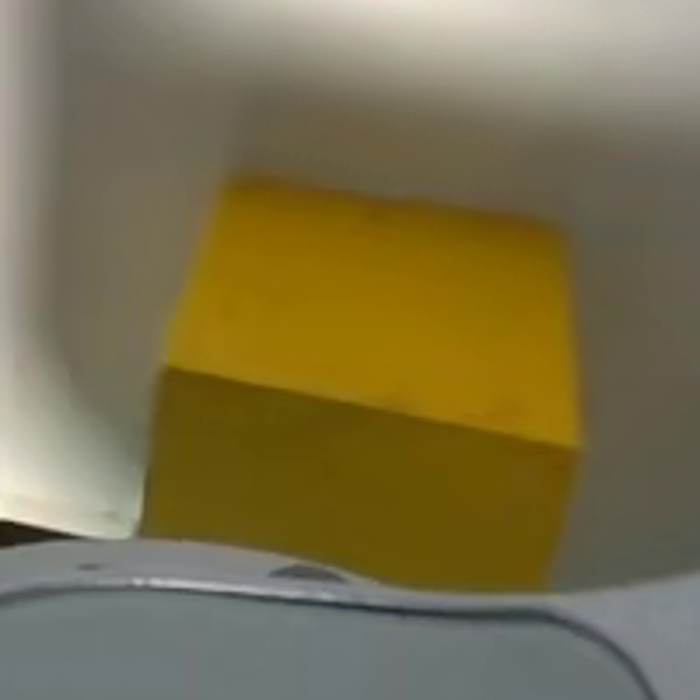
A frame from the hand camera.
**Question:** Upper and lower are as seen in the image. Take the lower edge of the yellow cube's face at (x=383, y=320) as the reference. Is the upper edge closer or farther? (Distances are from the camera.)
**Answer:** farther

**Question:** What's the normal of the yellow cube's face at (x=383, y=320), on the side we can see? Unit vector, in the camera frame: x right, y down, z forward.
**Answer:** (0.18, -0.81, -0.56)

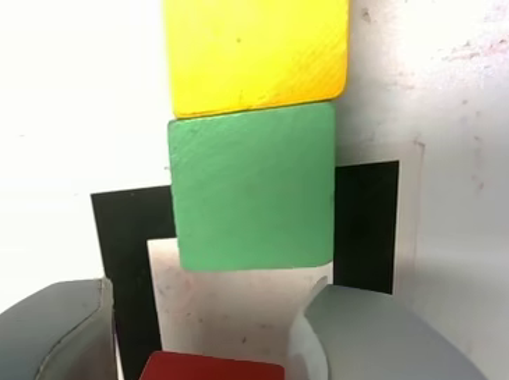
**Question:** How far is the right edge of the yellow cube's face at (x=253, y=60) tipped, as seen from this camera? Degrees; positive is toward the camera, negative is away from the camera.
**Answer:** 1

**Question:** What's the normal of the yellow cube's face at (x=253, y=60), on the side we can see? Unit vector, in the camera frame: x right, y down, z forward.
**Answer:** (0.00, 0.23, -0.97)

